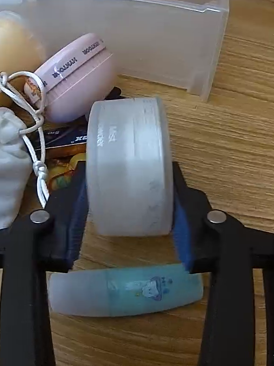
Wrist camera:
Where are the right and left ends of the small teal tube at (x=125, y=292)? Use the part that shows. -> (x=202, y=280) and (x=48, y=293)
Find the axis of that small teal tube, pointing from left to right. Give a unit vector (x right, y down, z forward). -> x=0.99, y=-0.11, z=0.06
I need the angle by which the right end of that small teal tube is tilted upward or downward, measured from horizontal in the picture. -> 5° up
